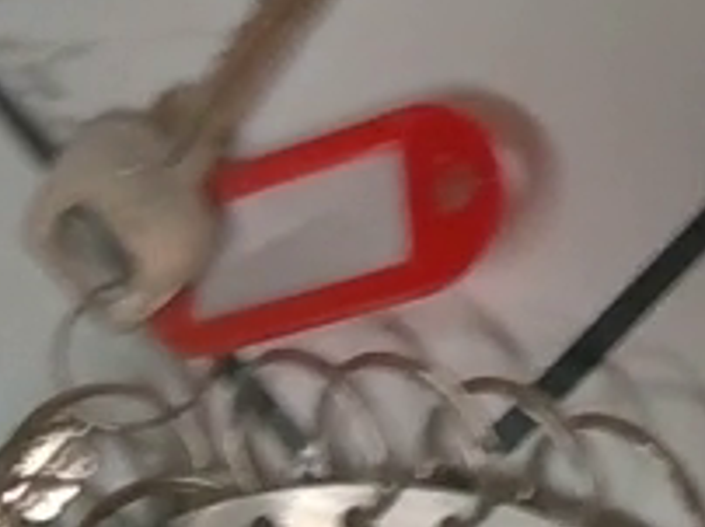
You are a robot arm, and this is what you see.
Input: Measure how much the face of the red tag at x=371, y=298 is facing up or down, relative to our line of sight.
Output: 0°.
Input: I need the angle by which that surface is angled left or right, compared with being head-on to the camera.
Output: 30° left.
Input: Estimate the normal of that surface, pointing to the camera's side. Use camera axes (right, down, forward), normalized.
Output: (-0.51, -0.02, -0.86)
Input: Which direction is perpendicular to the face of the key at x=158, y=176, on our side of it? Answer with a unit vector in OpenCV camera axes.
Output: (-0.44, 0.02, -0.90)
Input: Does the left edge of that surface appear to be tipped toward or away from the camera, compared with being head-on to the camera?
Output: Away.
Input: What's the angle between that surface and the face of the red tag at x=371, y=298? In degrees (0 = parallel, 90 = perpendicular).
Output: 5°.
